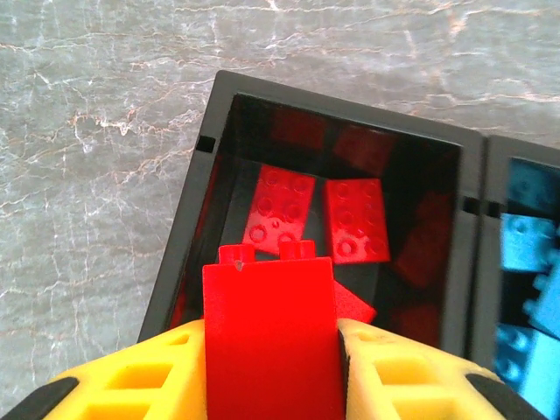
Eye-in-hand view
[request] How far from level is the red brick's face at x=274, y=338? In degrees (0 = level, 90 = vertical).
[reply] 2°
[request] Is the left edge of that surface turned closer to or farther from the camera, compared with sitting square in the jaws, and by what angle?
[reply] closer to the camera by 3°
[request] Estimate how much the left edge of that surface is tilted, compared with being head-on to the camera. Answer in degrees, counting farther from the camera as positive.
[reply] -1
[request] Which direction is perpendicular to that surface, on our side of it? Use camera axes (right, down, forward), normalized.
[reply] [0.04, -0.19, -0.98]
